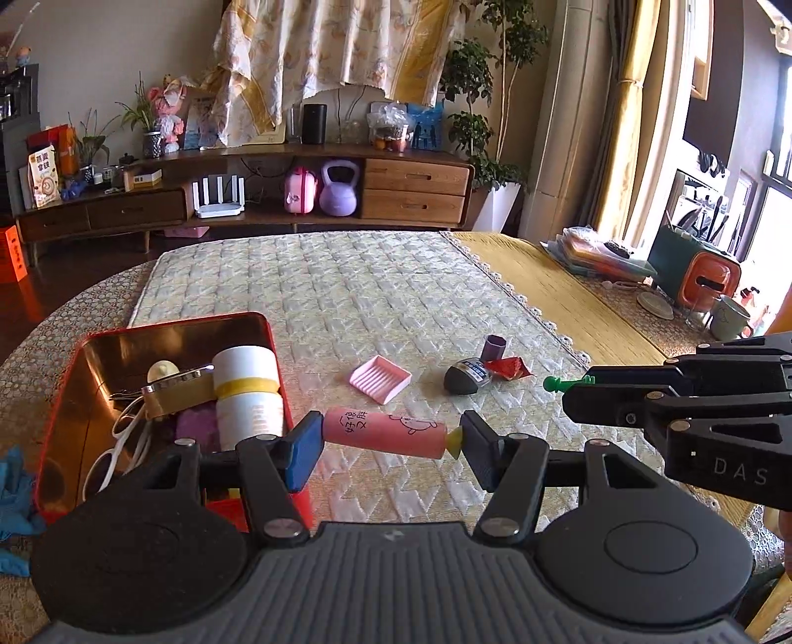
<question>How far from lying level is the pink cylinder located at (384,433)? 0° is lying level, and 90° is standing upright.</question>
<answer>5°</answer>
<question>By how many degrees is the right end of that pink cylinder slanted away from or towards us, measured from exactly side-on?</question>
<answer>towards us by 6°</answer>
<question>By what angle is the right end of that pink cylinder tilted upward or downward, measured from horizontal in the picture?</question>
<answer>downward by 8°</answer>
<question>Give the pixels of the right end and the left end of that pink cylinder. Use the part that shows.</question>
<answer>(446,441) and (322,423)</answer>
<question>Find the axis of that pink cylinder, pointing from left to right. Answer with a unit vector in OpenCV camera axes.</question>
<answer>[0.99, 0.11, -0.11]</answer>
